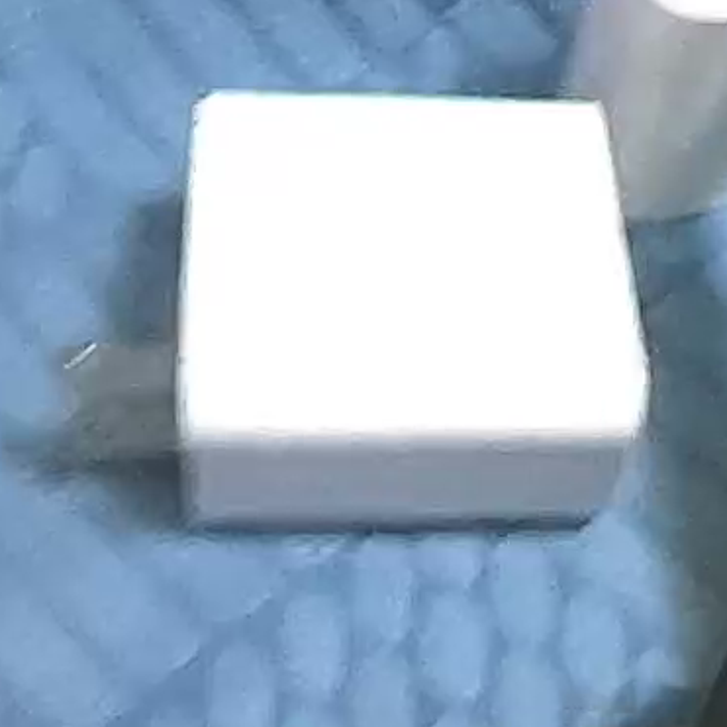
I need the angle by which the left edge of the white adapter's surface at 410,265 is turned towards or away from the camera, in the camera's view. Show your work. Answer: Normal (right, down, forward): x=0.06, y=-0.52, z=-0.85
Result: Towards by 7°.
